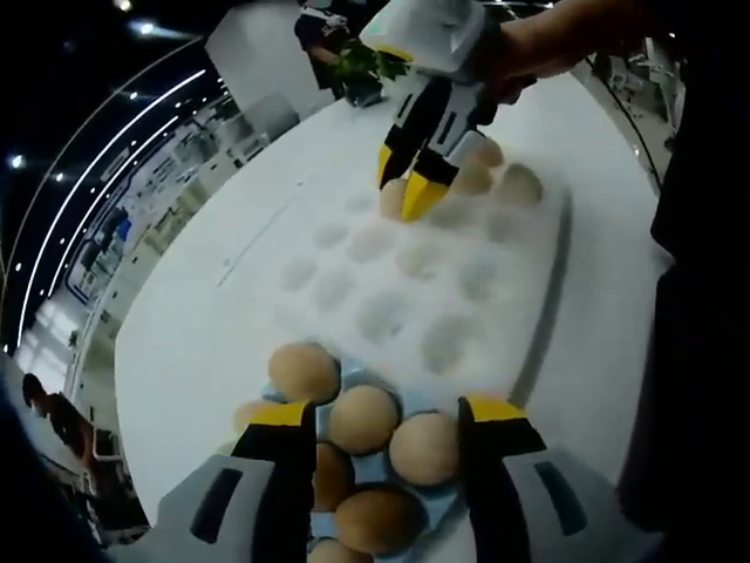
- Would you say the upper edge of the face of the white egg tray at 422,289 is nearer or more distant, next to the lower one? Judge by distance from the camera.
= more distant
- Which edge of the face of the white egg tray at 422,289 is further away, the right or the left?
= left
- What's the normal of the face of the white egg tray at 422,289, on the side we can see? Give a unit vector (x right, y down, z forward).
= x=-0.34, y=-0.58, z=-0.74
